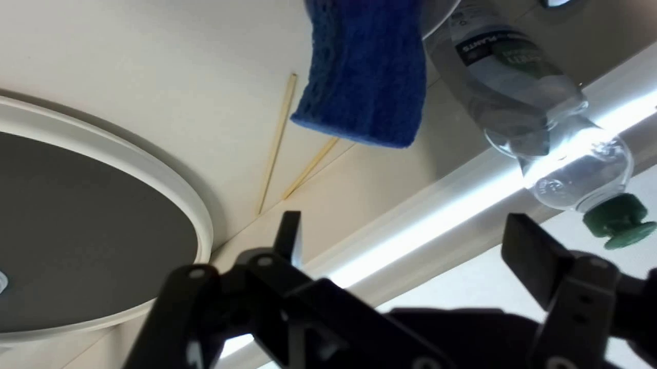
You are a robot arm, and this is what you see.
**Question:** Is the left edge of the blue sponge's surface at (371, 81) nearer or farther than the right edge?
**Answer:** nearer

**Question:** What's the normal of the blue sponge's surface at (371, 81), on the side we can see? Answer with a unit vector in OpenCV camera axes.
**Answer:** x=0.52, y=0.14, z=-0.84

